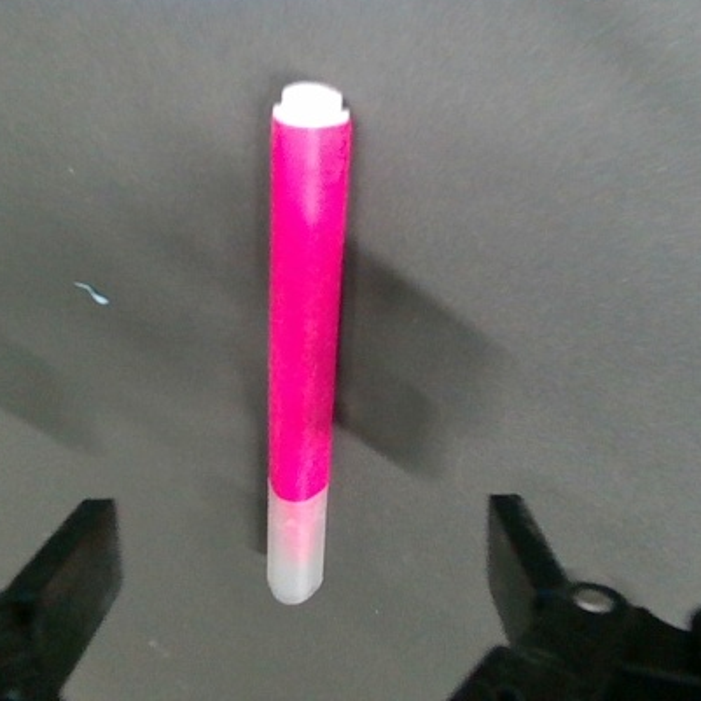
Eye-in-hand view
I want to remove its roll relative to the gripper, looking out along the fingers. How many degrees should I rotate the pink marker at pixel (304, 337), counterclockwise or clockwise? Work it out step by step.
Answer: Ends: lower (293, 604); upper (314, 83)
Axis, upper to lower (right, down, forward): x=-0.06, y=0.86, z=0.51
Fingers: x=0.00, y=-0.18, z=0.98
Result: Turn it CCW by 5 degrees.
